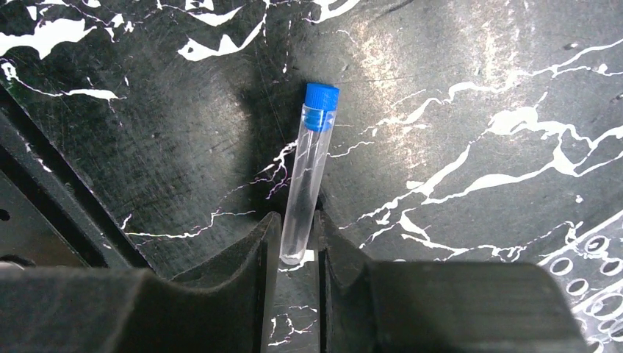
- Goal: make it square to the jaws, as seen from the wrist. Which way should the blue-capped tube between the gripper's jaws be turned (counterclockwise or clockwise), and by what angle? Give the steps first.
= Ends: upper (x=324, y=84); lower (x=290, y=264)
Axis, lower to upper (right, down, forward): x=0.18, y=-0.90, z=-0.40
Fingers: x=-0.01, y=-0.76, z=0.65
Result: turn it CCW by 11 deg
